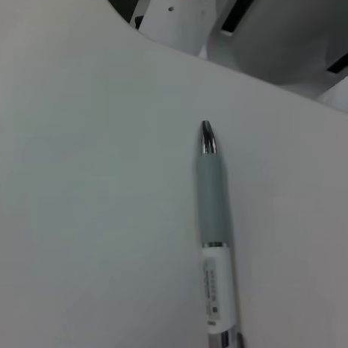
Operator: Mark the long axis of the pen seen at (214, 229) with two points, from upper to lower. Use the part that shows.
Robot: (207, 121) and (223, 347)
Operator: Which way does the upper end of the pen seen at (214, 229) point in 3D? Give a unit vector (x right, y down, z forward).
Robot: x=-0.04, y=-0.97, z=0.25
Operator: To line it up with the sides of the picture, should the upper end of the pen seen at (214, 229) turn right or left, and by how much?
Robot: Turn it 4 degrees right.
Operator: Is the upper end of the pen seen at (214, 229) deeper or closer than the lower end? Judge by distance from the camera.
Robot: Deeper.
